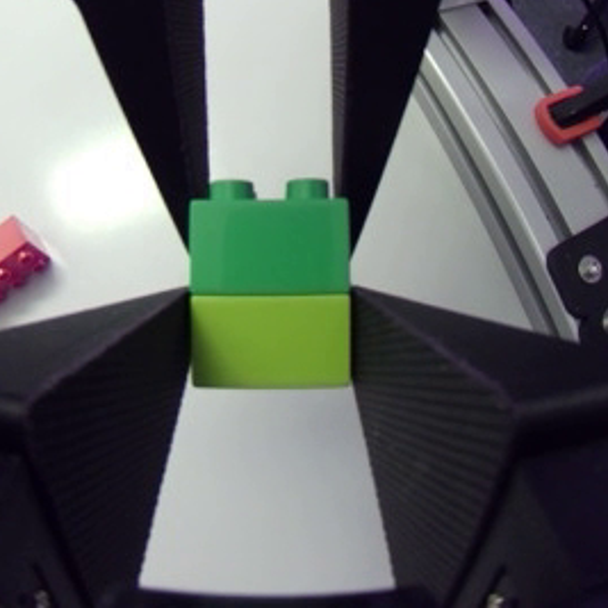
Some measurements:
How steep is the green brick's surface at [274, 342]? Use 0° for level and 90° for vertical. 26°
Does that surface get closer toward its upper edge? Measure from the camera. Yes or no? yes
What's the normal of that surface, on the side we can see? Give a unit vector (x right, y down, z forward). (0.02, 0.25, -0.97)
